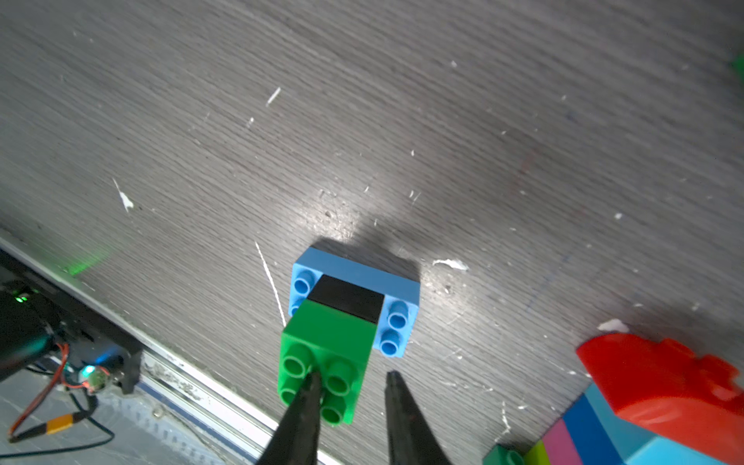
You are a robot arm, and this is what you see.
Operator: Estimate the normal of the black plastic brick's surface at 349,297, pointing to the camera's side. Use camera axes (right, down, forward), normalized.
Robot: x=0.22, y=-0.87, z=-0.43
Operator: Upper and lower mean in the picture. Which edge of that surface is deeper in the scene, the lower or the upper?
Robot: the upper edge
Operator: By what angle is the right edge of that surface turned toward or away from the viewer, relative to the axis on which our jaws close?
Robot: away from the viewer by 11 deg
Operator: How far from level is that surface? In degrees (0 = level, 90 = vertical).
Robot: 88 deg
